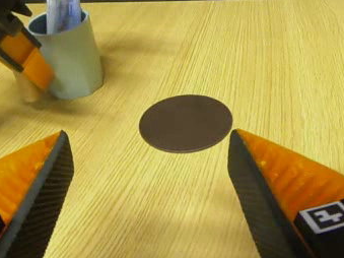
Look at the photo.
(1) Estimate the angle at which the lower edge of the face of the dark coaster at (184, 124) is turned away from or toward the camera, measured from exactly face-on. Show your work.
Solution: Normal (right, down, forward): (-0.10, -0.70, -0.71)
Result: 45° toward
